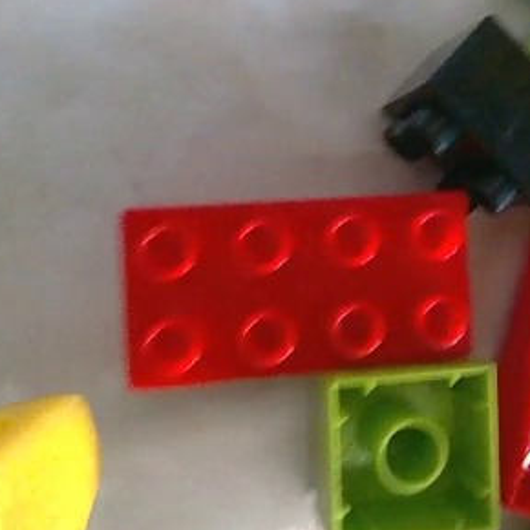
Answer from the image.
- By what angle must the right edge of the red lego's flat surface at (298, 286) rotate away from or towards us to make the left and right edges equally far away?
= Turn it towards us by 8 degrees
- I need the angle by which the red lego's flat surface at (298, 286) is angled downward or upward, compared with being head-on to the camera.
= Down by 6 degrees
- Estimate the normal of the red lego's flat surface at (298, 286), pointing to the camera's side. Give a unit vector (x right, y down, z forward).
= x=0.09, y=0.07, z=-0.99
